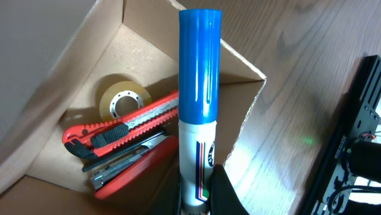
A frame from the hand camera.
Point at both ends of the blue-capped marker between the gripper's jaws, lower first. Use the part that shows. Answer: column 196, row 213 and column 200, row 9
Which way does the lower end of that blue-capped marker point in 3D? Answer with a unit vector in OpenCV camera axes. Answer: x=-0.01, y=0.98, z=0.21
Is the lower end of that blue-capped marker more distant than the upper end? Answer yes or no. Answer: yes
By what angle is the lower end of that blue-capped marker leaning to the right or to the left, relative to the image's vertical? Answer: left by 1 deg
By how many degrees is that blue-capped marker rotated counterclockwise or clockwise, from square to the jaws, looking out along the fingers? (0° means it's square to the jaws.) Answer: 0 deg
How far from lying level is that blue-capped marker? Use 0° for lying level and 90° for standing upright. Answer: 7 deg
